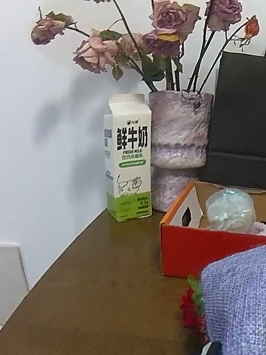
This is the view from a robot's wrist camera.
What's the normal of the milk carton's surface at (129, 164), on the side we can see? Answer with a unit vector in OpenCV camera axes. x=0.31, y=0.19, z=-0.93
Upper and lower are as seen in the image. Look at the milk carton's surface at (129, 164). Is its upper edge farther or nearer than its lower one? nearer
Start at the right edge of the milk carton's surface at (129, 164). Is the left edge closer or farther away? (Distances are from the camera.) closer
